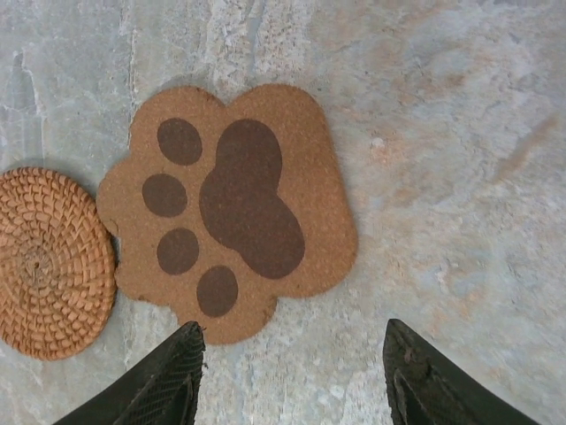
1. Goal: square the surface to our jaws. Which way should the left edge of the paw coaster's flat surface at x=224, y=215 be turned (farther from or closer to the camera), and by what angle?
turn it closer to the camera by 15°
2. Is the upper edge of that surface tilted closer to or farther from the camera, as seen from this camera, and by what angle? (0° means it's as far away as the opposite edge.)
closer by 5°
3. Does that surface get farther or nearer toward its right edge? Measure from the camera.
nearer
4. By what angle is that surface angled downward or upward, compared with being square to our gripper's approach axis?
up by 22°
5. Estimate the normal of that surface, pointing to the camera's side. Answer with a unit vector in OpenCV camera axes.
x=-0.28, y=0.07, z=-0.96
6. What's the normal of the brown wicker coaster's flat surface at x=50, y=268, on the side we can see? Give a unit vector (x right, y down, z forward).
x=-0.30, y=0.08, z=-0.95
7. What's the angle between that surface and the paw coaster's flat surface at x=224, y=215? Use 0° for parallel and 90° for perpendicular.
1°
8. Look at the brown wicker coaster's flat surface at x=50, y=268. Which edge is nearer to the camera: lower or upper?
upper
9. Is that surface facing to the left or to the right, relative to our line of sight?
left
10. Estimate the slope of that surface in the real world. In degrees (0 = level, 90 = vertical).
1°
